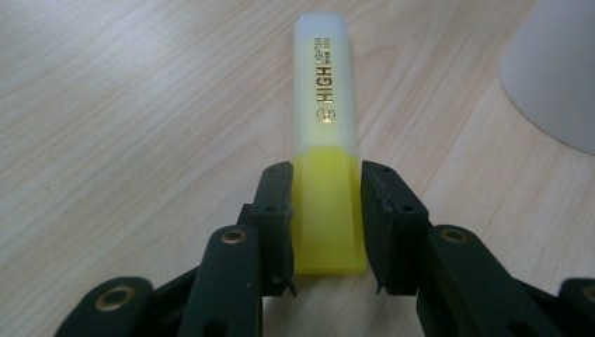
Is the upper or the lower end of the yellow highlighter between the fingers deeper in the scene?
The upper end.
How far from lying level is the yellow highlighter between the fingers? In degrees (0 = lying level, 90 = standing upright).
4°.
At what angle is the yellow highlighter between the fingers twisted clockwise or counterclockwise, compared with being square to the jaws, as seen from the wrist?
0°.
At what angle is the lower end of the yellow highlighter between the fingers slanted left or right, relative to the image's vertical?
Right by 2°.
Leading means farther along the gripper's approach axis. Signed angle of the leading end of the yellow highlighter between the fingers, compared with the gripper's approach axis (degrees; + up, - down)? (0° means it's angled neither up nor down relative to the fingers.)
47
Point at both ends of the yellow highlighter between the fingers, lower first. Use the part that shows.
(x=331, y=273) and (x=320, y=12)
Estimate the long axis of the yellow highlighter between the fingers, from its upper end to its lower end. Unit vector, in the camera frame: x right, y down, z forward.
x=0.00, y=0.91, z=-0.41
